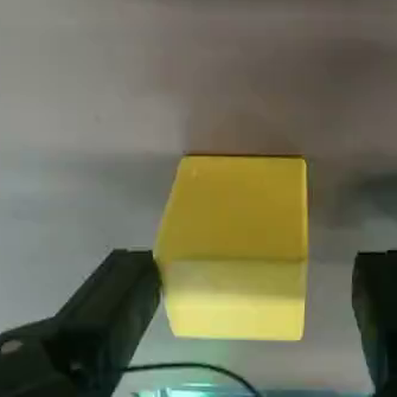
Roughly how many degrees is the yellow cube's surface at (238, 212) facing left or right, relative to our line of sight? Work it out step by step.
Normal (right, down, forward): x=-0.11, y=-0.72, z=-0.68
Result: 5 degrees left
